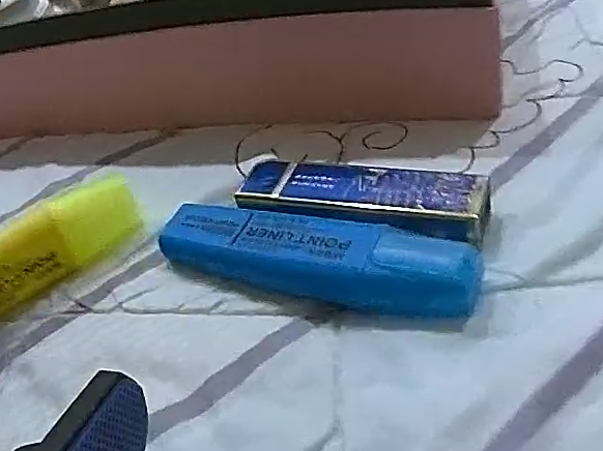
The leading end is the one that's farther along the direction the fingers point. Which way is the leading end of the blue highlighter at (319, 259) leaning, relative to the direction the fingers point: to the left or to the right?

to the left

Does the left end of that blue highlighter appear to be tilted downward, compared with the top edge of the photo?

nope

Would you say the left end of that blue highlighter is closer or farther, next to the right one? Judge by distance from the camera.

farther

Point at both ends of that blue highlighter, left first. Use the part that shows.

(161, 224) and (479, 291)

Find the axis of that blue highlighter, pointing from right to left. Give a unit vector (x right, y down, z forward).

[-0.87, -0.16, 0.47]

